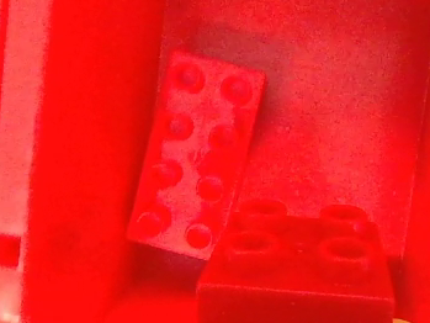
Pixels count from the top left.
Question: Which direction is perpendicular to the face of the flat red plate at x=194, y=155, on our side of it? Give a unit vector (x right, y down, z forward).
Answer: (-0.11, 0.03, -0.99)

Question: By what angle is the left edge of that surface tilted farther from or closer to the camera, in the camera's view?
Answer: Farther by 9 degrees.

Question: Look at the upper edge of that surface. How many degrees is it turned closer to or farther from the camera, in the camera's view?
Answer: Closer by 1 degree.

